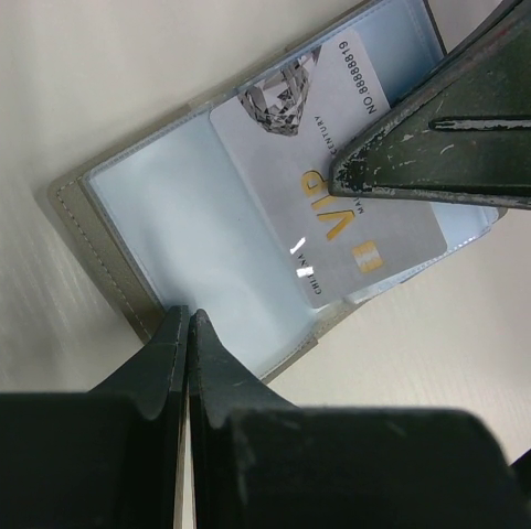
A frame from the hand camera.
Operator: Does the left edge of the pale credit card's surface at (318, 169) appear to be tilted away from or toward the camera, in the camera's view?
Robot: toward
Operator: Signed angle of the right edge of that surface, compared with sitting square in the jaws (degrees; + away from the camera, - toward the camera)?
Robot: -1
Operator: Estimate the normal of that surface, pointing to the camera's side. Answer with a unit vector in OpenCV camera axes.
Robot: x=0.15, y=0.17, z=-0.97
